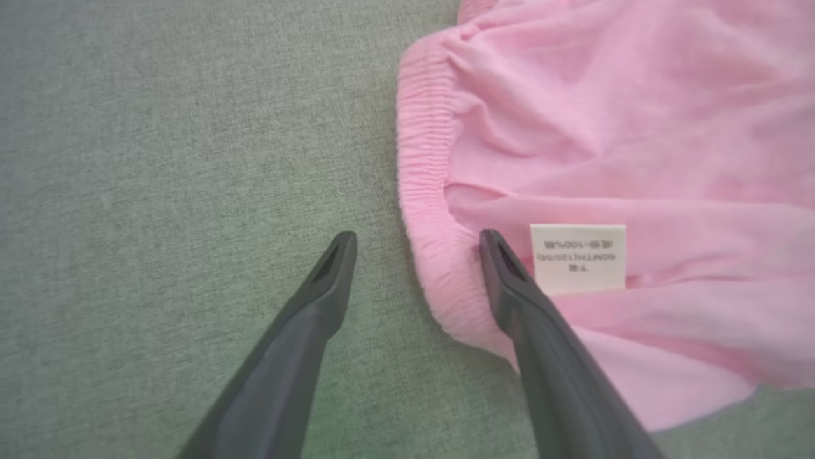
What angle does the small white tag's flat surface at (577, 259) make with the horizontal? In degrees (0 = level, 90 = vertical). 33 degrees
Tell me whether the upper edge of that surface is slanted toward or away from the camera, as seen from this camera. Toward
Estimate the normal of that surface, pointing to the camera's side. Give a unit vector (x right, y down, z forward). (-0.14, 0.33, -0.93)
